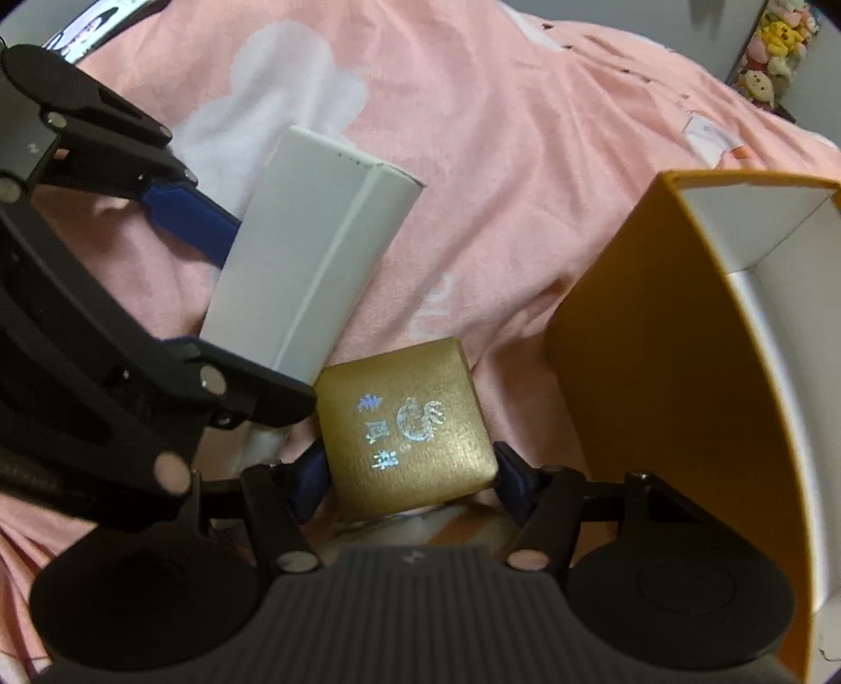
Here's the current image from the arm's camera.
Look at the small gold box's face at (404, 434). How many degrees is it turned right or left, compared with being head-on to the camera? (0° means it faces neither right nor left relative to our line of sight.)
0 degrees.

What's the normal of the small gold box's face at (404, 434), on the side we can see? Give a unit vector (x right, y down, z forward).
(0.03, -0.33, -0.94)

